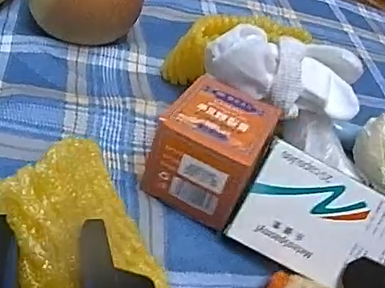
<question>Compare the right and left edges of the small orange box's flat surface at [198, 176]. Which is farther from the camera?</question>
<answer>Left.</answer>
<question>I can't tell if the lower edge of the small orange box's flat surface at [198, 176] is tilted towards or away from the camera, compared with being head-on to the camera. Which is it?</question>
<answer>Away.</answer>
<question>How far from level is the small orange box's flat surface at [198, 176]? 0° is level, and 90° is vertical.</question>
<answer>83 degrees.</answer>
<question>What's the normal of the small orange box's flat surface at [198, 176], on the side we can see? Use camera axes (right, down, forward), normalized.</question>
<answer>[-0.33, 0.46, -0.82]</answer>
